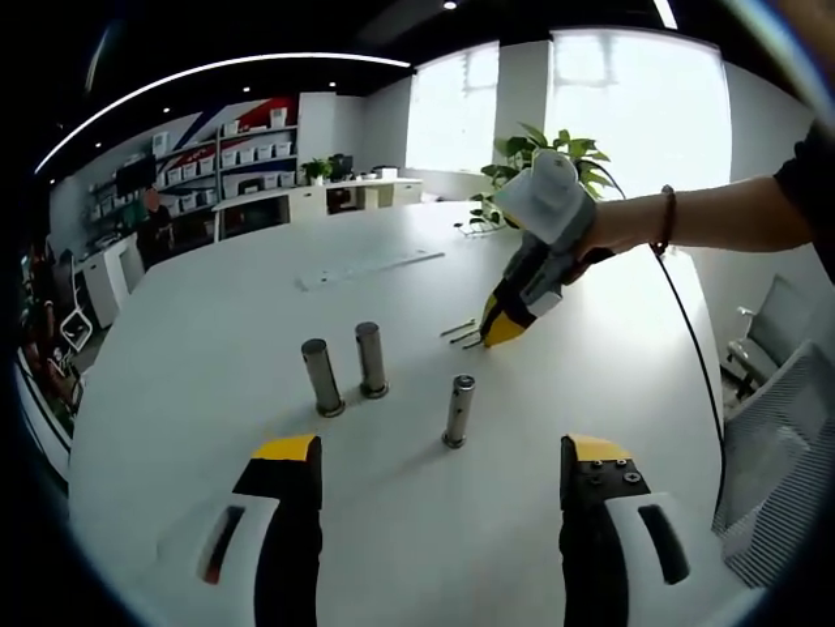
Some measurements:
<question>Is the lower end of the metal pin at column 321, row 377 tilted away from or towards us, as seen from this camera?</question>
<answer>Away from us.</answer>
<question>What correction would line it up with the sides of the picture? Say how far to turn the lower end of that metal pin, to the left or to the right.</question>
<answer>Turn it to the left by 16 degrees.</answer>
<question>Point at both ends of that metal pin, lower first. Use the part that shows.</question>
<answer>column 333, row 416 and column 311, row 339</answer>
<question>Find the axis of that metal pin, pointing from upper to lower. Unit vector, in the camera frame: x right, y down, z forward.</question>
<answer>x=-0.01, y=0.87, z=0.50</answer>
